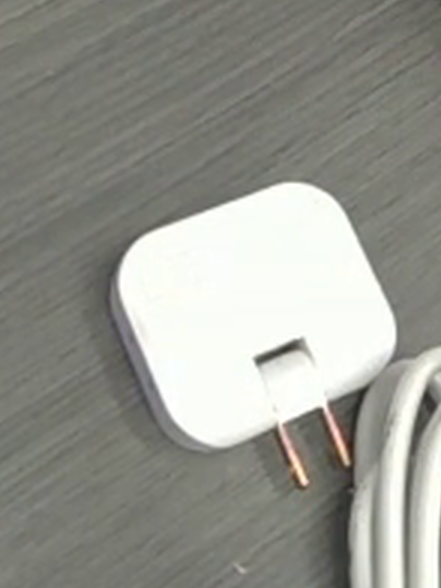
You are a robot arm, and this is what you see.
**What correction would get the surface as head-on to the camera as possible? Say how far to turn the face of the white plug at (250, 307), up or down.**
turn it down by 13°

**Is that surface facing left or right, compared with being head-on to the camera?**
right

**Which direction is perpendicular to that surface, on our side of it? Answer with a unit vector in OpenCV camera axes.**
x=0.20, y=-0.23, z=-0.95

